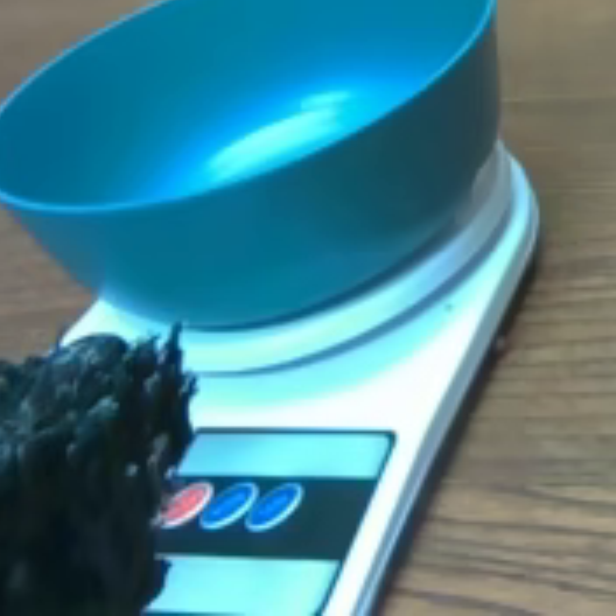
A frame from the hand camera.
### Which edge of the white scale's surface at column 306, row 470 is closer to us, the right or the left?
The right edge.

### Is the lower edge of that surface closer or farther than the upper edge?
Closer.

